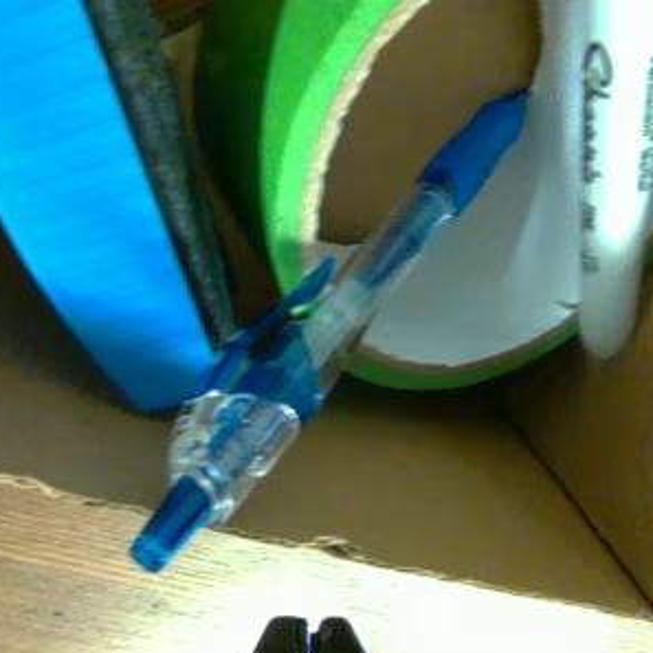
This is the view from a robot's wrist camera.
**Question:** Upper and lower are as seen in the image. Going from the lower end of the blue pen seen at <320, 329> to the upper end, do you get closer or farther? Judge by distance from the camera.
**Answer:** farther

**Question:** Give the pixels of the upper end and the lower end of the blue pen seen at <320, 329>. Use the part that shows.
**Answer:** <526, 93> and <125, 552>

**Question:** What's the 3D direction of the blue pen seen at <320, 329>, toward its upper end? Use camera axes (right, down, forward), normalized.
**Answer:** x=0.50, y=-0.57, z=0.65

